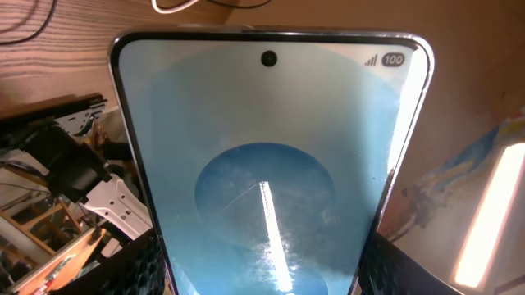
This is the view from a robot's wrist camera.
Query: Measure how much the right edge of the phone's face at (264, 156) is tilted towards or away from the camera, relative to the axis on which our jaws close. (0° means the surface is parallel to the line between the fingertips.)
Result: Towards by 1 degree
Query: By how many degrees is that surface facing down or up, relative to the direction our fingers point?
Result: Down by 2 degrees
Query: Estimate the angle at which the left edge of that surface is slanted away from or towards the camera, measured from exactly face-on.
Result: Away by 1 degree
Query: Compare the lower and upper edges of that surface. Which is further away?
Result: Lower
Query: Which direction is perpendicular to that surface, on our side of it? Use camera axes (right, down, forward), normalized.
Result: (-0.02, 0.46, -0.89)
